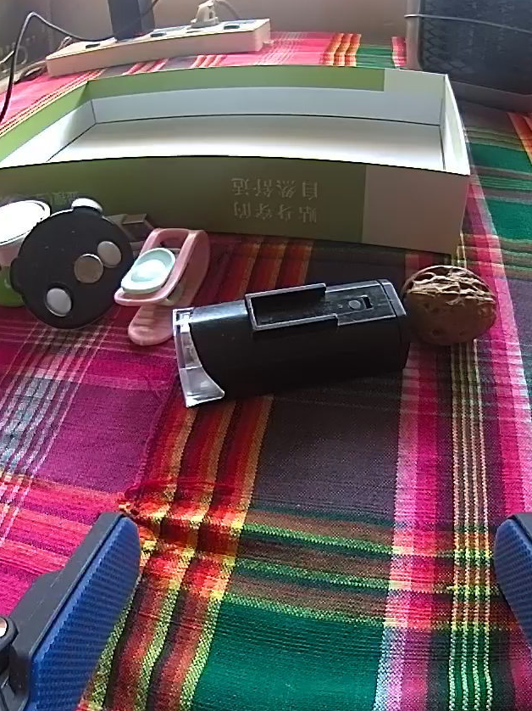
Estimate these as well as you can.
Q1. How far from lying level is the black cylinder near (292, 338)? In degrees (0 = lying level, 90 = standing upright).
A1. 1 degree.

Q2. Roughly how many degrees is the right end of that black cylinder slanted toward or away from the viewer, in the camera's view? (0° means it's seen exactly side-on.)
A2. 9 degrees away.

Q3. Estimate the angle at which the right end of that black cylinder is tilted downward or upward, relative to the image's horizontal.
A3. 11 degrees up.

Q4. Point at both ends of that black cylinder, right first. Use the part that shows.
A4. (407, 317) and (176, 361)

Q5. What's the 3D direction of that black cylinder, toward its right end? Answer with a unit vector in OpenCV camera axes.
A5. [0.98, -0.19, 0.10]

